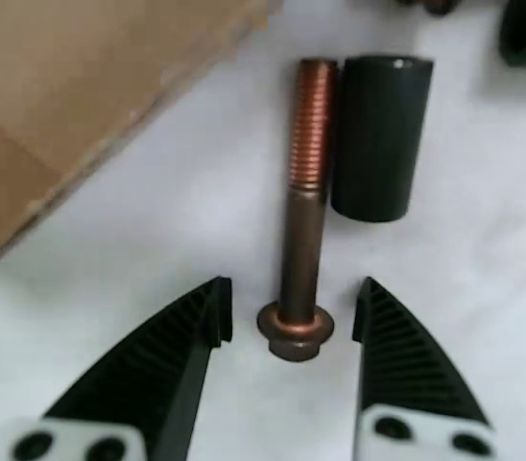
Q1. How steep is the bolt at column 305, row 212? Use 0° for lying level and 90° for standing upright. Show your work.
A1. Ends: lower column 295, row 361; upper column 316, row 58
Axis, upper to lower (right, down, forward): [-0.03, 0.94, 0.35]
Up: [0.02, 0.39, -0.92]
Result: 3 degrees

